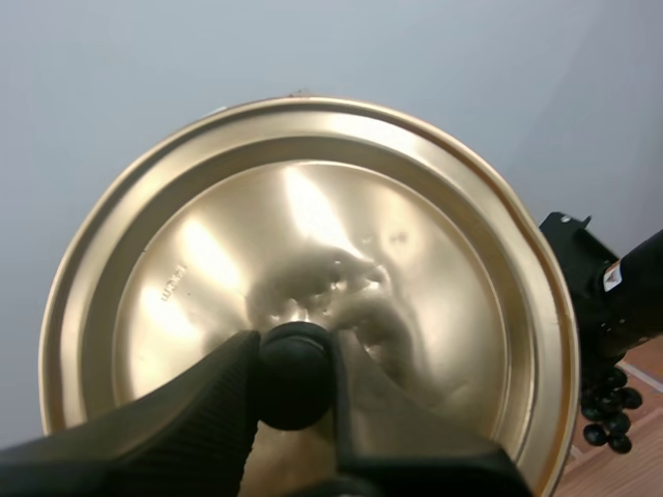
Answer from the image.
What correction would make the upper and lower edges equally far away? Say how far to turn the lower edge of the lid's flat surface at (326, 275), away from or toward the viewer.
0 deg

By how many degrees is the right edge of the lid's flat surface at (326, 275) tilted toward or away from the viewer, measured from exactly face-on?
Toward by 4 deg

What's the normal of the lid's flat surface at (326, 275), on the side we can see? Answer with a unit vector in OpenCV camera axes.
(-0.06, -0.06, -1.00)

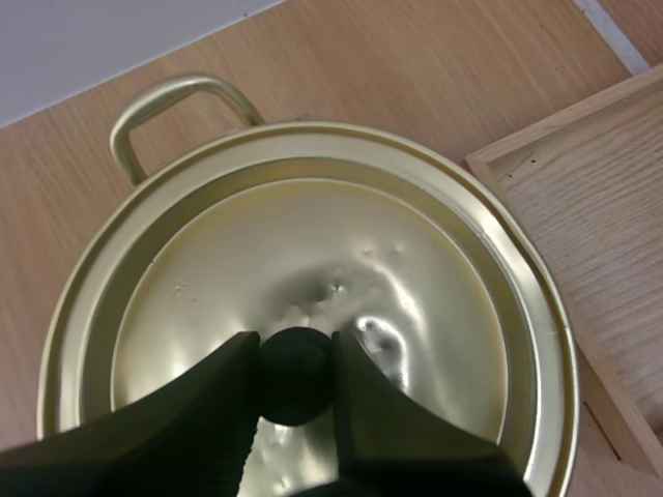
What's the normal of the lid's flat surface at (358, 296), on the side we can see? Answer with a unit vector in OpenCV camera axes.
(-0.08, -0.17, -0.98)

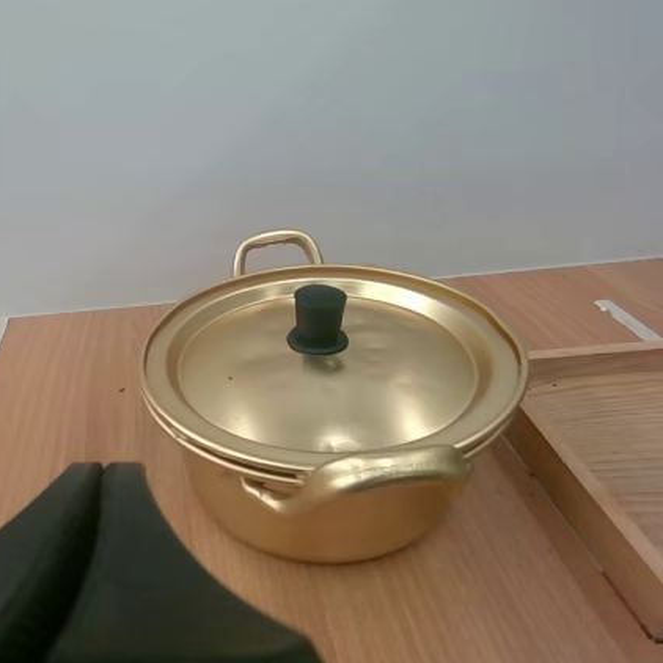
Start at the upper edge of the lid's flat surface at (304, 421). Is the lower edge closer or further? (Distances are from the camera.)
Closer

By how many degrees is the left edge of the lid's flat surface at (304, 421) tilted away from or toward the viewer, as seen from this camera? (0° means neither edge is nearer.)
Toward by 1 deg

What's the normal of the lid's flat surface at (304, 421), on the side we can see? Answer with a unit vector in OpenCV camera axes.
(0.02, -0.87, -0.50)

